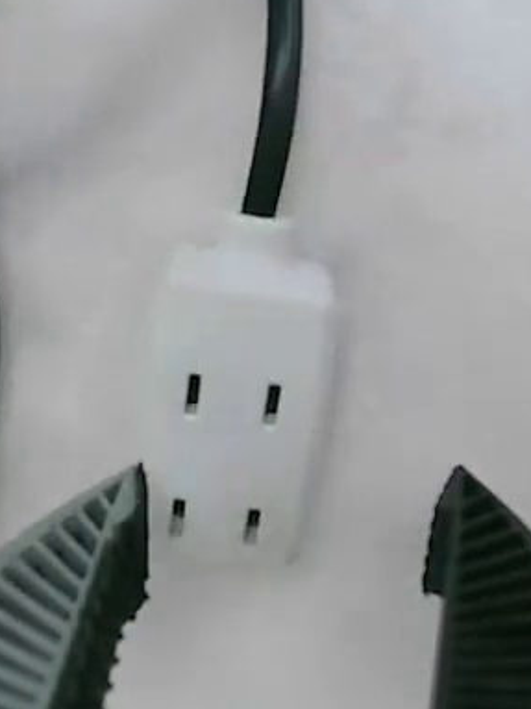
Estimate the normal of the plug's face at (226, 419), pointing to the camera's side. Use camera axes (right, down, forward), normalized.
(0.03, 0.31, -0.95)
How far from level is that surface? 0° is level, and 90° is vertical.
2 degrees.
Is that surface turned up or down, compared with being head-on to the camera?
Down.
